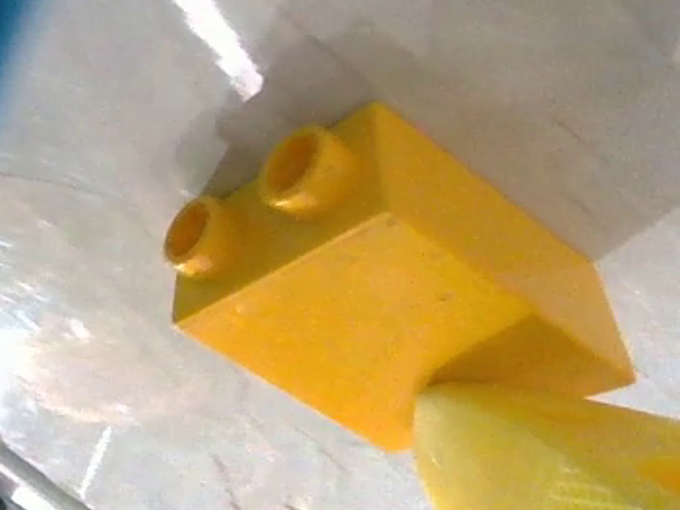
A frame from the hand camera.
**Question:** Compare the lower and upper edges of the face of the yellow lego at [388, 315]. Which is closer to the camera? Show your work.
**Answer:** Normal (right, down, forward): x=0.08, y=0.79, z=-0.61
Result: Upper.

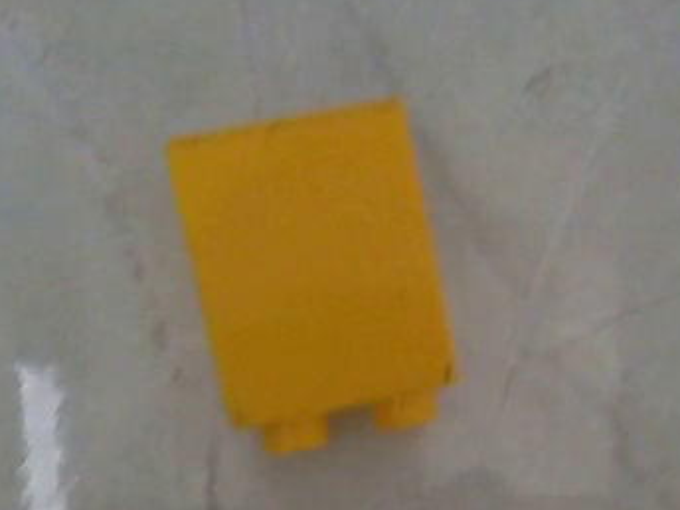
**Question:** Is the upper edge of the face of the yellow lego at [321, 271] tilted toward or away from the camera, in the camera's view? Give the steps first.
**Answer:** Normal (right, down, forward): x=0.04, y=-0.16, z=-0.99
Result: Away.

